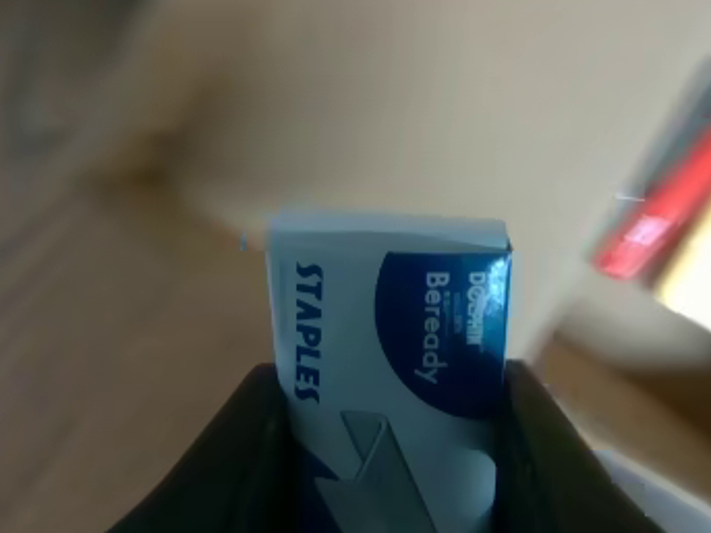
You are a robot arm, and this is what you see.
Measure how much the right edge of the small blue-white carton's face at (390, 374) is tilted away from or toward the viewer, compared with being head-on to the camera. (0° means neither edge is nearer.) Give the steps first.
Normal (right, down, forward): (-0.07, 0.31, -0.95)
Result: 2 degrees toward

